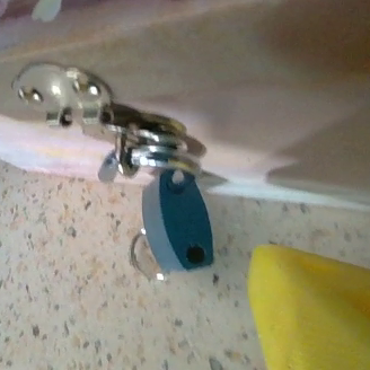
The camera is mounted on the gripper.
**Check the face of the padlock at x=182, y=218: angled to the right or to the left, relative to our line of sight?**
Right

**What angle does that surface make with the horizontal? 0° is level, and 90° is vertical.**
66°

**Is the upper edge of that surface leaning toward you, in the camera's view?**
Nope

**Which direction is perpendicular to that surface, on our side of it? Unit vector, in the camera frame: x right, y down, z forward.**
x=0.57, y=-0.22, z=-0.79

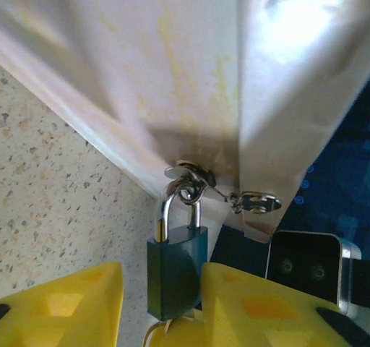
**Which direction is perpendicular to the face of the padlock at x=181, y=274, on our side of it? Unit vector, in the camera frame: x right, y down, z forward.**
x=0.61, y=0.05, z=-0.79

